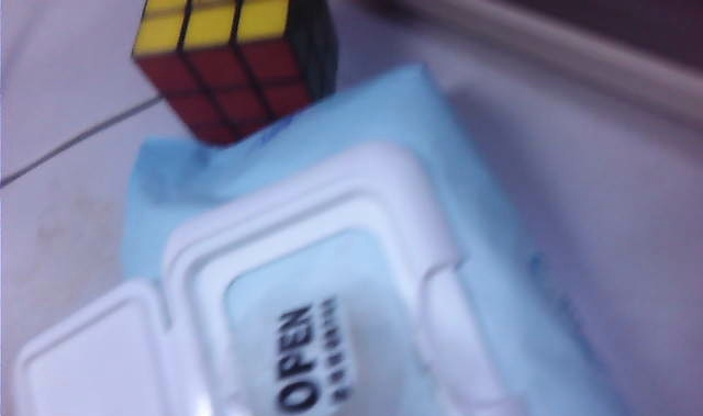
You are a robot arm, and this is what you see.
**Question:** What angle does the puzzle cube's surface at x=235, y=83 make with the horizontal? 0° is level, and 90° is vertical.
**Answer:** 85 degrees

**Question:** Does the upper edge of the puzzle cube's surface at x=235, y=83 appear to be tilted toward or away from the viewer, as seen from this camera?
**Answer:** toward

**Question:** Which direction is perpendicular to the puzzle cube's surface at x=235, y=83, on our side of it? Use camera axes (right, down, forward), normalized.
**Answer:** x=-0.01, y=0.82, z=-0.57

